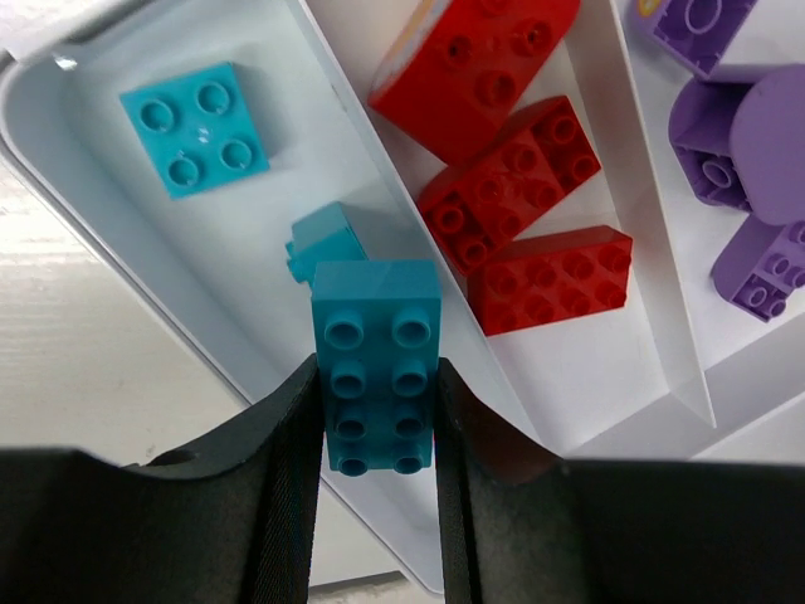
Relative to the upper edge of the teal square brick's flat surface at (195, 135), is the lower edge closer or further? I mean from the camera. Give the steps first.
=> Normal (right, down, forward): (0.27, 0.44, -0.85)
Result: further
